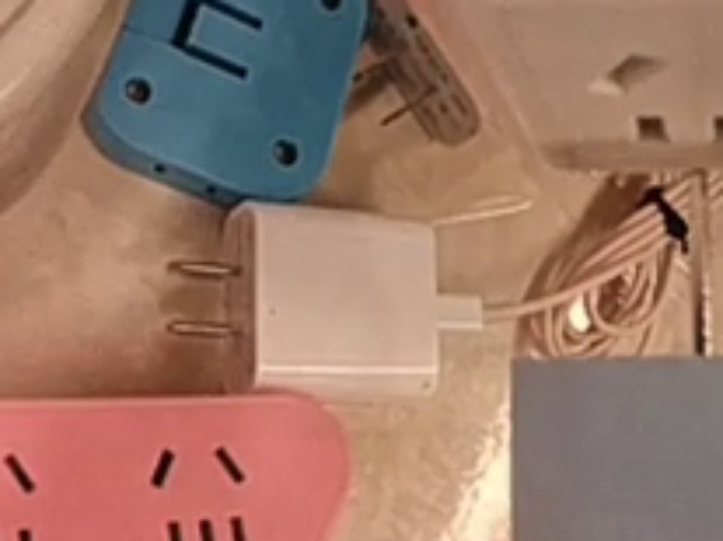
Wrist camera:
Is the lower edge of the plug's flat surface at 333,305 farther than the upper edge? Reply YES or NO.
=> NO
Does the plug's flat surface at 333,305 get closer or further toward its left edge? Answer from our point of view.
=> closer
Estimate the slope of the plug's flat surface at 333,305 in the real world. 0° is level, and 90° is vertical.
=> 1 degree
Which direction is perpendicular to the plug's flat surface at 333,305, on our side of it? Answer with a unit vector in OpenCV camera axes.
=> [0.37, -0.17, -0.92]
